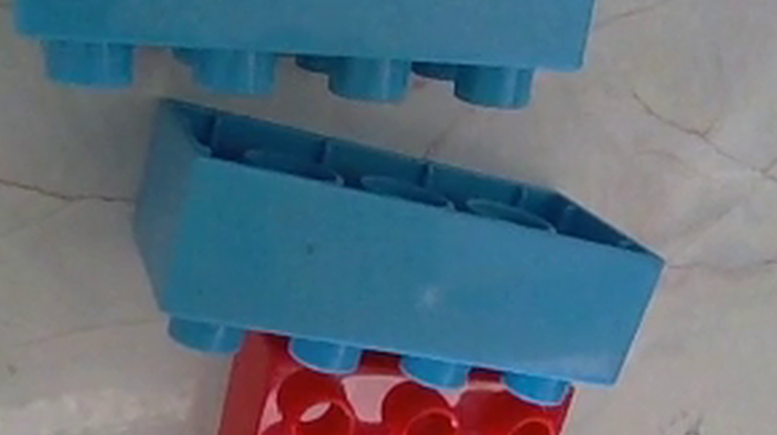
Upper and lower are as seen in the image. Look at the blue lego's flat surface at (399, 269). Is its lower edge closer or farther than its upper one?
Farther

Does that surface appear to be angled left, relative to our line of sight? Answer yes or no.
No

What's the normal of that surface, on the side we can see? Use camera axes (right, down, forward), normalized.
x=0.31, y=0.30, z=-0.90

